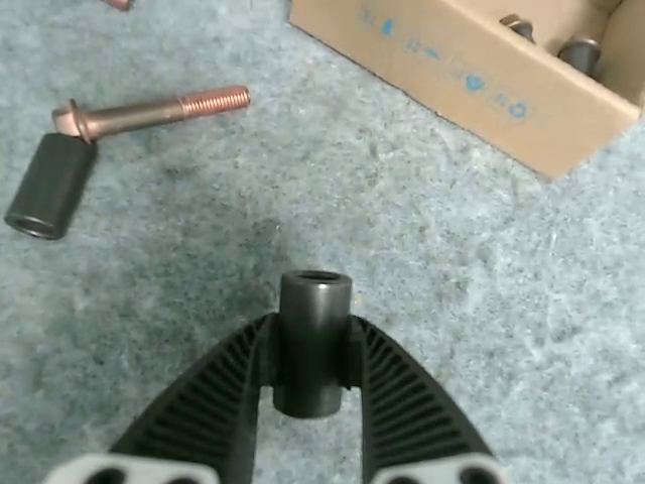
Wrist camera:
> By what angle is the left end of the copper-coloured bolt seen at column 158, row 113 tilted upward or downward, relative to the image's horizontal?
downward by 11 degrees
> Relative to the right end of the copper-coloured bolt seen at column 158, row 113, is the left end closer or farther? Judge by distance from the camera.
closer
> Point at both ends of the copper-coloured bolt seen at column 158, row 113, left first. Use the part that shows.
column 57, row 133 and column 249, row 95
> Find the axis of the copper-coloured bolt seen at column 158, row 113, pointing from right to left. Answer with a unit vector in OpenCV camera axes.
[-0.84, 0.33, -0.43]
